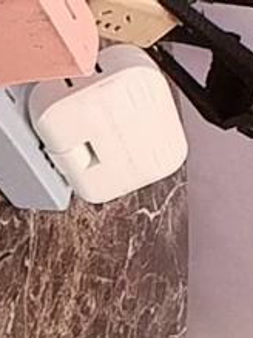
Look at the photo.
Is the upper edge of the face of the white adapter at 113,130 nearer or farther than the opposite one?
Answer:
Nearer
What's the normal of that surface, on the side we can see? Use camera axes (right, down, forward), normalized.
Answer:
[0.29, 0.69, -0.66]
